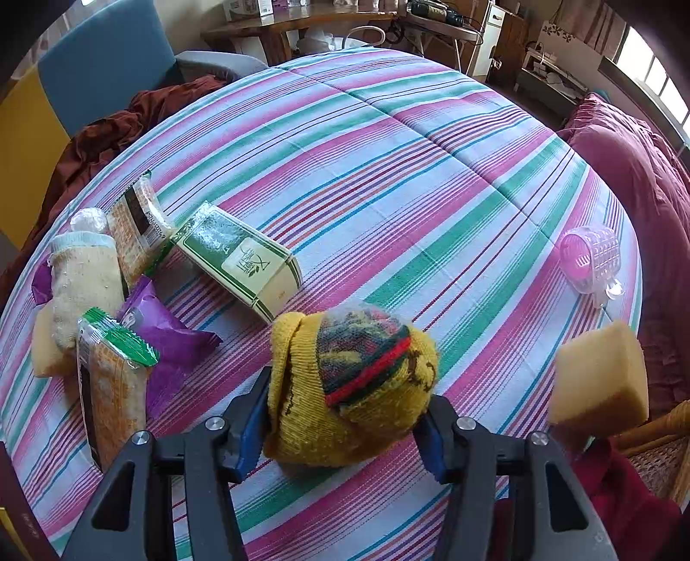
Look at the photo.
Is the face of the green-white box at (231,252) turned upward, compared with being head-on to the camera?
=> Yes.
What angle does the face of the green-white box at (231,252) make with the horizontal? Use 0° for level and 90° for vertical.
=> 2 degrees.
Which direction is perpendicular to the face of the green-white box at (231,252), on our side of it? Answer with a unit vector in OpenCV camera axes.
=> [-0.02, -0.39, -0.92]
